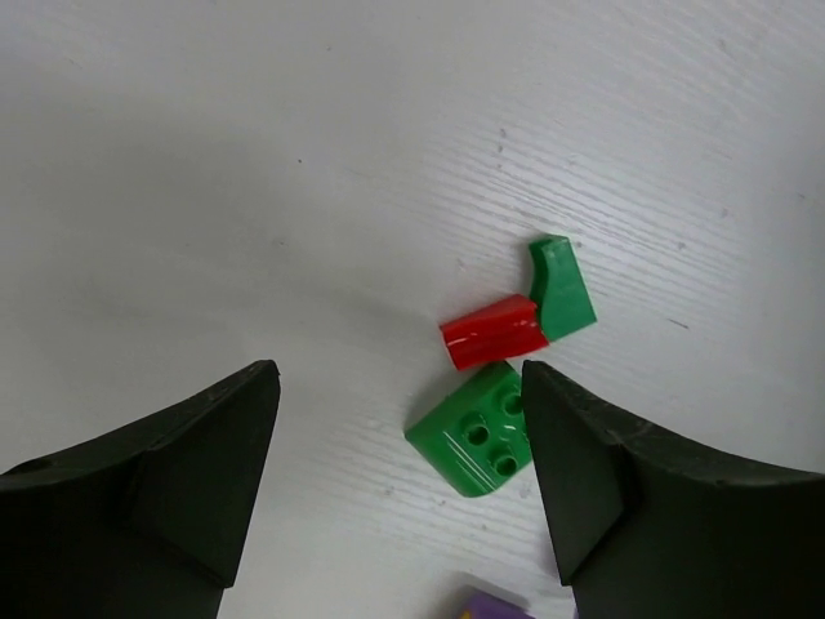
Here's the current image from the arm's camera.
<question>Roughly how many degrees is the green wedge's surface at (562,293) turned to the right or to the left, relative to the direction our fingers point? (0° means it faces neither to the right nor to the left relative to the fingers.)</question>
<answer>To the right by 6°.</answer>
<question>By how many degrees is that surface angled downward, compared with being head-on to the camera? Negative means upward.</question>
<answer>11</answer>
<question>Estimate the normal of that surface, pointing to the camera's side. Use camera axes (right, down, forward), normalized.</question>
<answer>[0.07, 0.21, -0.97]</answer>
